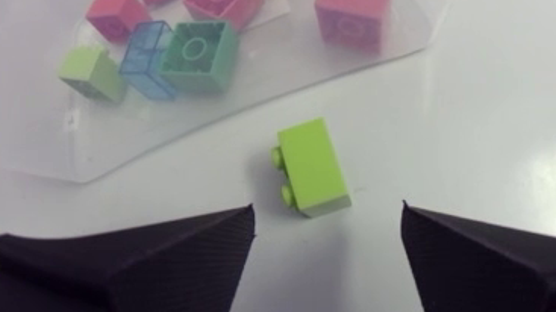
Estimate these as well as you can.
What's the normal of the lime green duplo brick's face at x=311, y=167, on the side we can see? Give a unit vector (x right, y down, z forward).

[-0.21, -0.26, -0.94]

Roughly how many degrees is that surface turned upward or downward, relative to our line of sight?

13° upward

